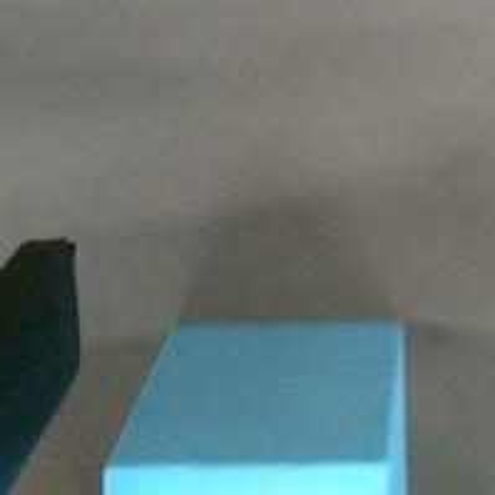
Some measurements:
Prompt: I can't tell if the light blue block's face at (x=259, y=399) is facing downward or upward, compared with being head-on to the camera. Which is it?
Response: Up.

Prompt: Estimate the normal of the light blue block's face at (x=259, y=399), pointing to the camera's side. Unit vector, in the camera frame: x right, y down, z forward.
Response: [-0.05, -0.93, -0.37]

